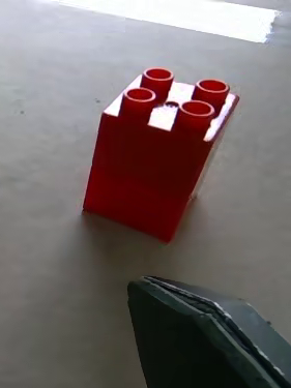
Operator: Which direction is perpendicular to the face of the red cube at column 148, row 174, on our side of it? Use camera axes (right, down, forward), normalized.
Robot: [-0.26, 0.48, -0.84]
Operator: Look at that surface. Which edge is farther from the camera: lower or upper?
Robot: the lower edge
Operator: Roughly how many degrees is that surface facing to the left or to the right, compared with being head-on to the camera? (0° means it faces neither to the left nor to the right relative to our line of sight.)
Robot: to the left by 16°
